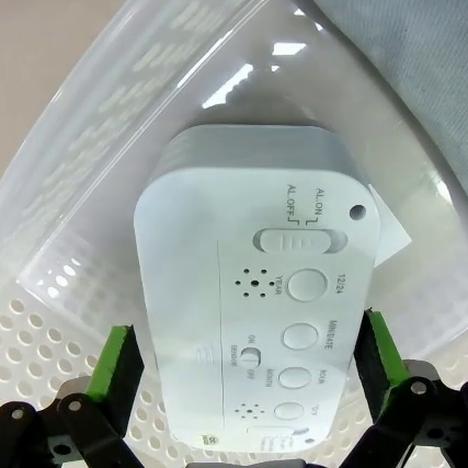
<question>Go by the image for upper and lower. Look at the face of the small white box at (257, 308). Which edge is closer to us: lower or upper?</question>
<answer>upper</answer>
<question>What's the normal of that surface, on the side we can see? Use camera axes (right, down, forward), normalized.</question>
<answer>x=-0.04, y=0.45, z=-0.89</answer>
